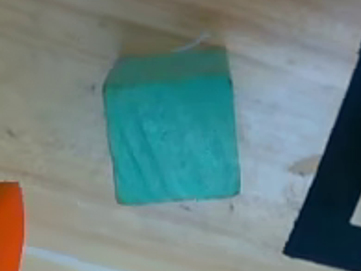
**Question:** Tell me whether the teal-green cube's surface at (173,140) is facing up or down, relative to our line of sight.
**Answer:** Down

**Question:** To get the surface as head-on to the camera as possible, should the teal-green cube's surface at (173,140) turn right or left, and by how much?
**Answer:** Turn it 2° right

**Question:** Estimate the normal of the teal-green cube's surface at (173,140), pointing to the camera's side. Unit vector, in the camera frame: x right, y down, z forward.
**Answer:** (-0.03, 0.30, -0.95)

